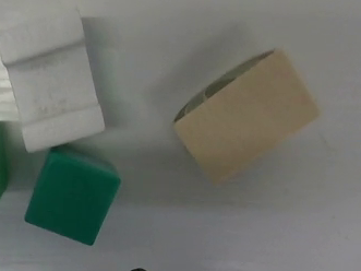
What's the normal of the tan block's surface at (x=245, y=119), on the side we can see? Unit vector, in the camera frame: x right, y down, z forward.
[0.17, 0.13, -0.98]

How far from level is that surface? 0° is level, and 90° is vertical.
4°.

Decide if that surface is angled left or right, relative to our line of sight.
Right.

